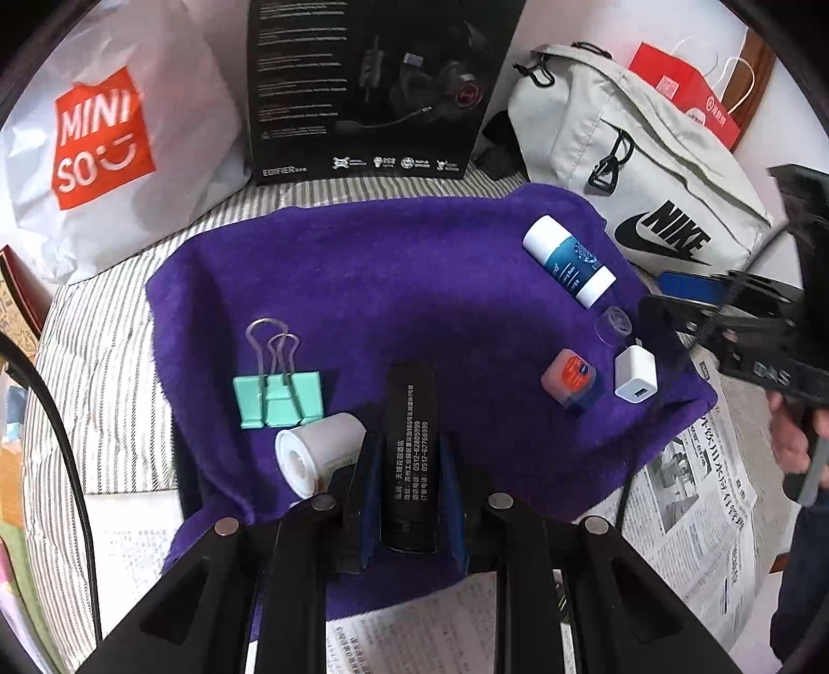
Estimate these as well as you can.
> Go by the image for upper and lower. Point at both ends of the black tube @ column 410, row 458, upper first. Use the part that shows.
column 411, row 363 and column 409, row 553
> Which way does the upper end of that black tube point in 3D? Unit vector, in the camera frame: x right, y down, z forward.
[0.00, -0.82, 0.57]
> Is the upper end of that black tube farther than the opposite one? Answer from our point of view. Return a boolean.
true
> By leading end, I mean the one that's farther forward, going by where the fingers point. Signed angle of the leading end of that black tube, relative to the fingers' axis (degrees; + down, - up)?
-44
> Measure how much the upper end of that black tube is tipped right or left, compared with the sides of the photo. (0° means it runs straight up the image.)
1° right
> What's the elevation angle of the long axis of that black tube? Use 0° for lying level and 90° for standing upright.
1°
